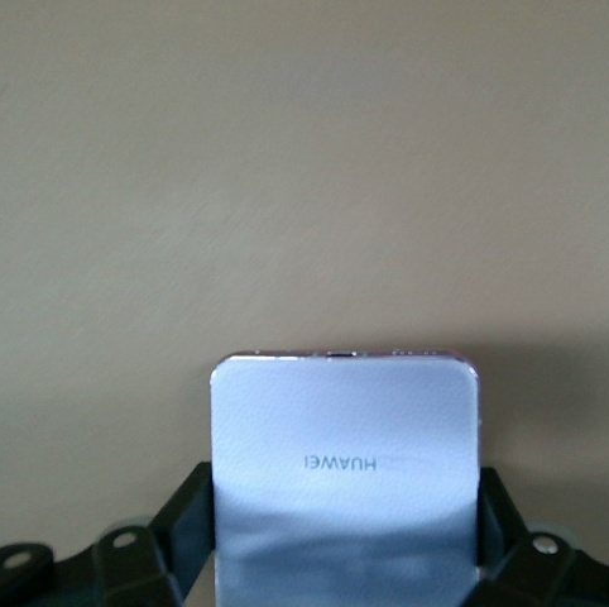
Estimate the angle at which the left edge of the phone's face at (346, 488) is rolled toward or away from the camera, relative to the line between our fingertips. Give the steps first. Normal (right, down, forward): x=-0.21, y=0.04, z=-0.98
Line between the fingertips: x=0.99, y=-0.01, z=-0.15
Result: 3 deg away from the camera
